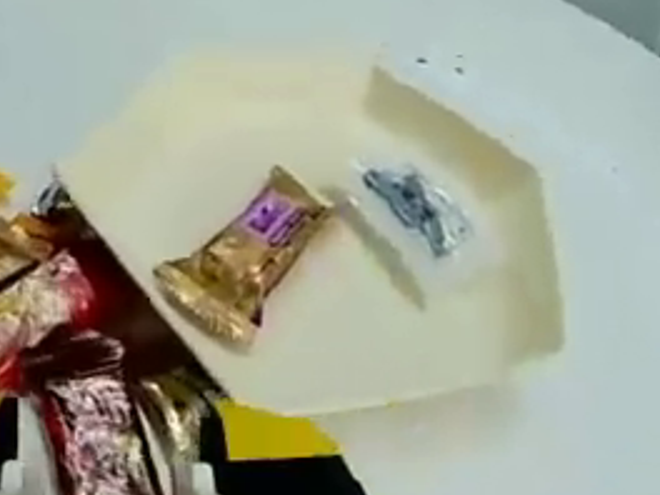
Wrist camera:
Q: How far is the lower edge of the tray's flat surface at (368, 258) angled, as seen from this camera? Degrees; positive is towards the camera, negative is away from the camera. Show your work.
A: Normal (right, down, forward): x=0.24, y=-0.61, z=-0.76
Result: 38
